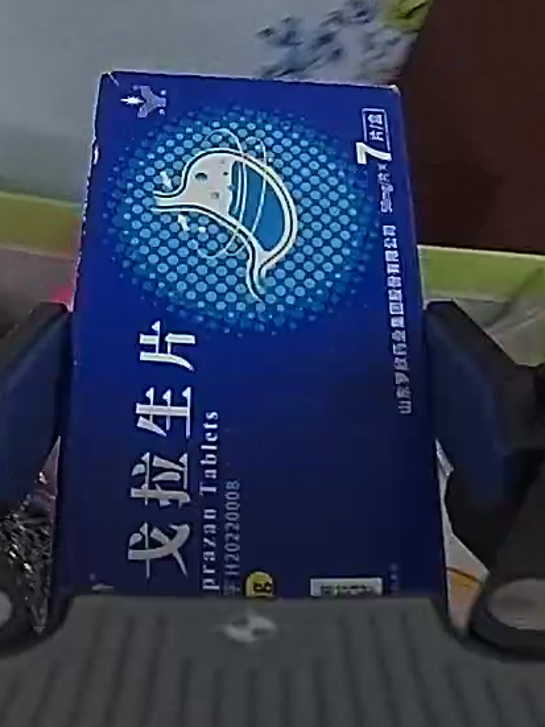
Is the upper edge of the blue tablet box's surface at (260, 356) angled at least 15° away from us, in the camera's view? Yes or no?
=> yes
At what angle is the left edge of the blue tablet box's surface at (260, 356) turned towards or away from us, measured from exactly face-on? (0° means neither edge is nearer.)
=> towards us by 6°
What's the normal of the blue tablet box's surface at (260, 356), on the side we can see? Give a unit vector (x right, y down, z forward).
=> (0.10, -0.40, -0.91)
